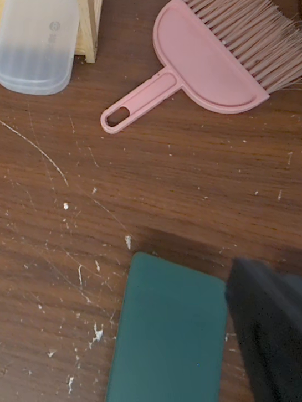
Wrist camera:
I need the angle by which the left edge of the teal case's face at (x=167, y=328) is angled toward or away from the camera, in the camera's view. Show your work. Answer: Normal (right, down, forward): [0.11, -0.08, -0.99]
Result: 8° toward
